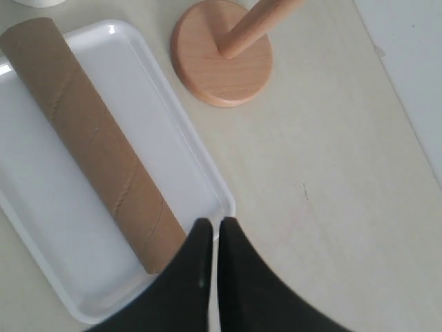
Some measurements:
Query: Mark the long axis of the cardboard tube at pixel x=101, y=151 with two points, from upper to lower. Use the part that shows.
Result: x=19, y=24 and x=172, y=262
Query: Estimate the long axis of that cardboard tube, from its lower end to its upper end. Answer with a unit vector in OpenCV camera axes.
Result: x=-0.50, y=-0.85, z=-0.18
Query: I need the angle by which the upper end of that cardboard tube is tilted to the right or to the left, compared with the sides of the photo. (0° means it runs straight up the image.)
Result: 33° left.
